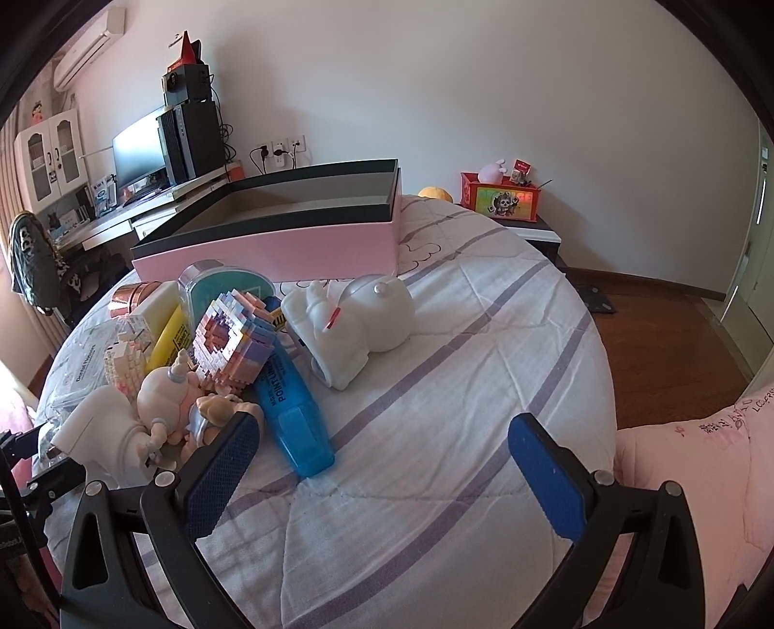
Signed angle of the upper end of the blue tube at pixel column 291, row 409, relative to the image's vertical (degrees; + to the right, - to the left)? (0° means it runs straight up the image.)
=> -21
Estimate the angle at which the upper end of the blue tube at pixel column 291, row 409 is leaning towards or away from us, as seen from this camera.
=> away by 43 degrees
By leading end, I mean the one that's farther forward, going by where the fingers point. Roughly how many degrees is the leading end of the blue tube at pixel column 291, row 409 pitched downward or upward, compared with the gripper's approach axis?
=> up by 23 degrees
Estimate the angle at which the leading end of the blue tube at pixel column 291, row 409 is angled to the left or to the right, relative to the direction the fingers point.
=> left by 30 degrees
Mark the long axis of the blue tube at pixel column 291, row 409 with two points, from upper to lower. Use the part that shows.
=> column 267, row 343 and column 318, row 473
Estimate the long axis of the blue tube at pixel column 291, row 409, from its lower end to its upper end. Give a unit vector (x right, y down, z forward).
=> [-0.49, -0.50, 0.72]
